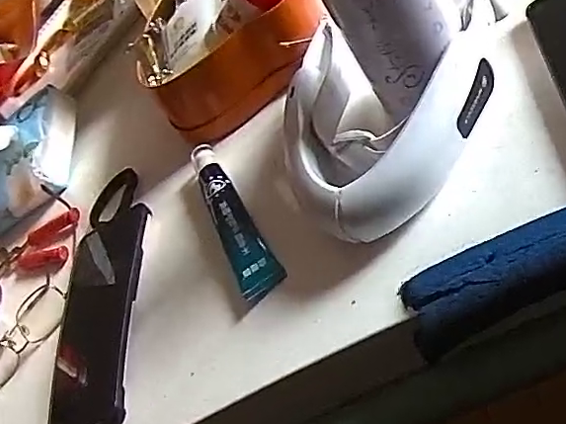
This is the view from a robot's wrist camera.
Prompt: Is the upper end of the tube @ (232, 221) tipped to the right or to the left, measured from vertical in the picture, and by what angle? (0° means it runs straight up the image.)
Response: 25 deg to the left.

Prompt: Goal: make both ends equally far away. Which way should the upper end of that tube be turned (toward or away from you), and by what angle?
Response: Turn it 47 deg toward me.

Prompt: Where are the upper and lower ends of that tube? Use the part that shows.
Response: (199, 145) and (269, 295)

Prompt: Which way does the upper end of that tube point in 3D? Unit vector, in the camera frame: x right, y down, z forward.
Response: (-0.37, -0.60, 0.70)

